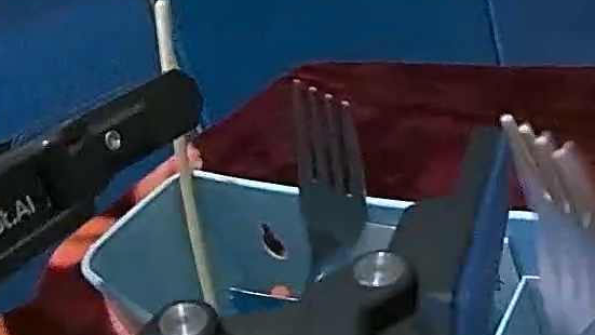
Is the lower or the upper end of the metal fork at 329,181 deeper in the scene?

Lower

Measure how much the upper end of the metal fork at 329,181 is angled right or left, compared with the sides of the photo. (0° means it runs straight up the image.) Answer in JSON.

{"direction": "left", "degrees": 5}

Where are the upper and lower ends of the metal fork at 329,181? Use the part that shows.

322,80 and 339,282

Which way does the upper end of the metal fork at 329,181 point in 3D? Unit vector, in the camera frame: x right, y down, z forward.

(-0.07, -0.82, -0.57)

